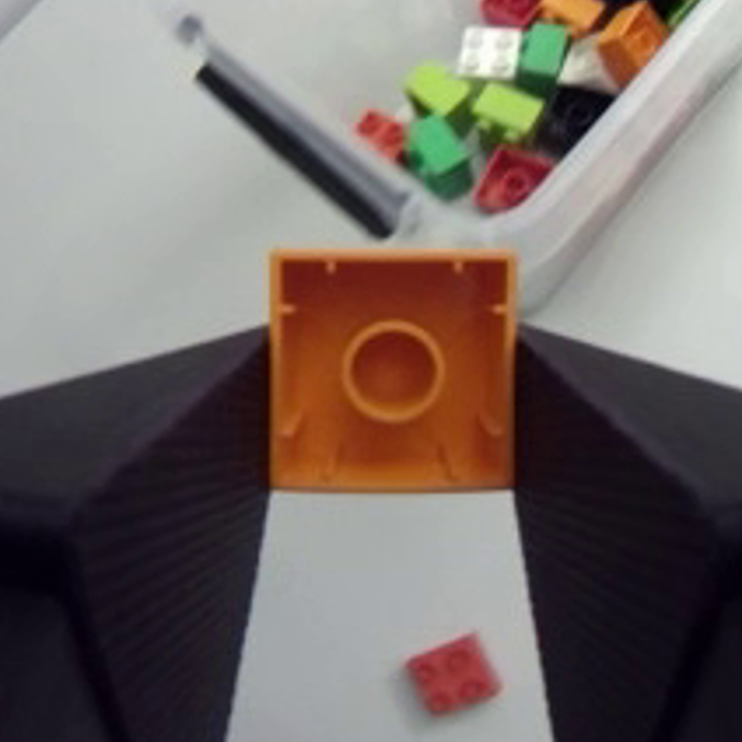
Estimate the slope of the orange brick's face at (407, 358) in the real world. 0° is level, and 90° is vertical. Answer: 20°
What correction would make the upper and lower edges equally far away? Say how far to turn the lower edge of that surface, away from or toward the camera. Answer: turn it toward the camera by 3°
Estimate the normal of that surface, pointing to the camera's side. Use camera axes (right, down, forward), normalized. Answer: x=-0.03, y=0.06, z=-1.00
